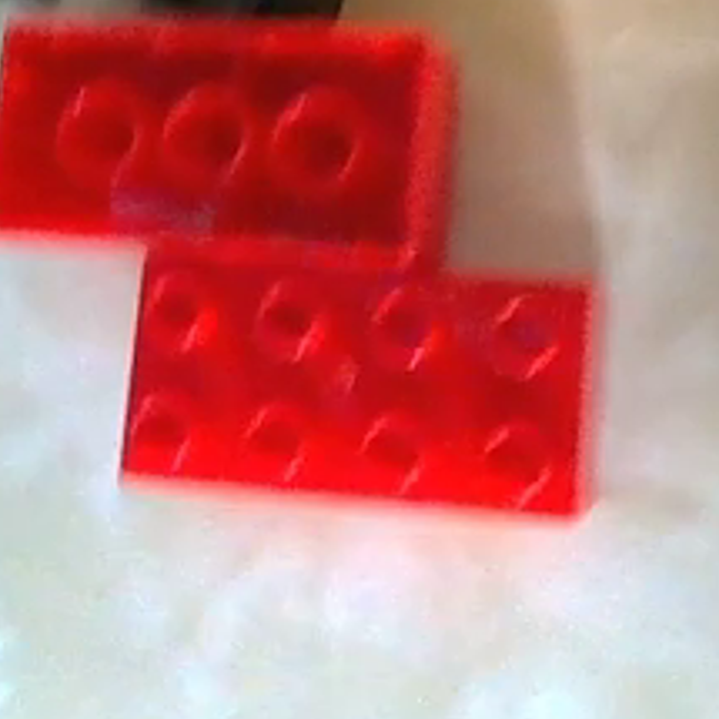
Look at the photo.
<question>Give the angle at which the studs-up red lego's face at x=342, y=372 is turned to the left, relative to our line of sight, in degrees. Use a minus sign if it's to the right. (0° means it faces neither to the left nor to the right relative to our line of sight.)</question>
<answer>16</answer>
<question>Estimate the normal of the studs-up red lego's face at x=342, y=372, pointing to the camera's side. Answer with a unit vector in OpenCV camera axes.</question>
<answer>x=-0.27, y=-0.01, z=-0.96</answer>
